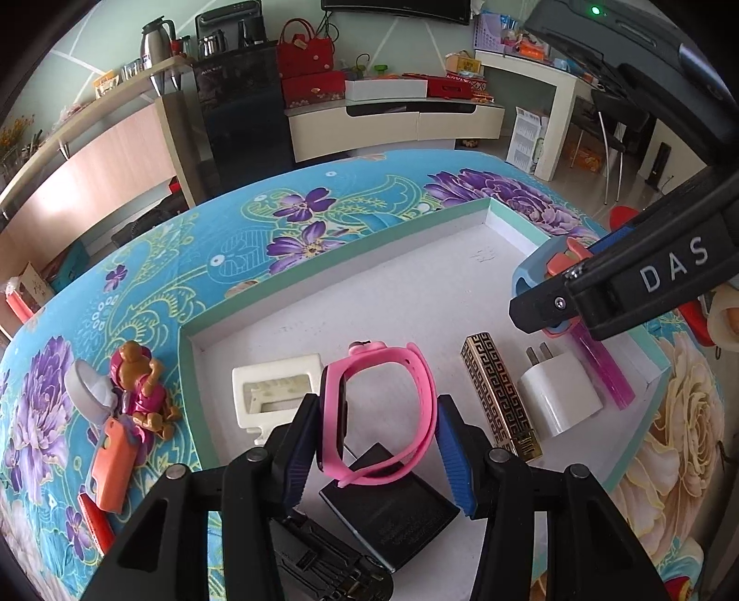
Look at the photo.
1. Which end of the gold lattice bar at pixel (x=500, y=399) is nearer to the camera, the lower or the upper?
The lower end.
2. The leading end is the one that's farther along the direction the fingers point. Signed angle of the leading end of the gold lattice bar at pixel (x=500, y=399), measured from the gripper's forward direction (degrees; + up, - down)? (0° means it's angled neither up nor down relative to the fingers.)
38
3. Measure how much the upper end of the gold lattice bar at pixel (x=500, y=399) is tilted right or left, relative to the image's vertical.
Left by 23 degrees.
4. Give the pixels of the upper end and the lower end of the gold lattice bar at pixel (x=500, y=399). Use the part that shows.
(x=471, y=335) and (x=525, y=463)
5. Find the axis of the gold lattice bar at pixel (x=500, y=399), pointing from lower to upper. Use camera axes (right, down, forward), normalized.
x=-0.22, y=-0.73, z=0.65
